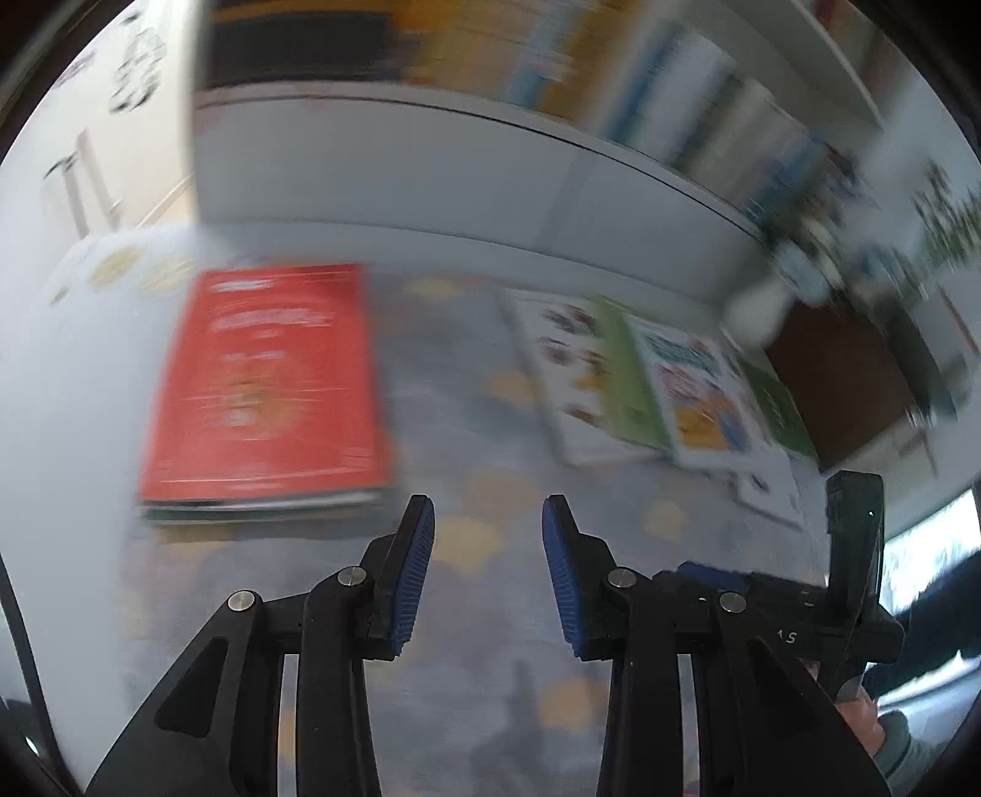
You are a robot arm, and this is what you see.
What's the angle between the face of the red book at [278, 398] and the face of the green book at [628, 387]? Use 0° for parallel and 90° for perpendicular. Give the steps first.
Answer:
Normal (right, down, forward): [0.27, -0.58, -0.77]
Other normal: [0.30, -0.57, -0.77]
Result: 1 degree
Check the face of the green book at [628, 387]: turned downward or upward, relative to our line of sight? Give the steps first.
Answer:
Normal (right, down, forward): [0.30, -0.57, -0.77]
Result: up
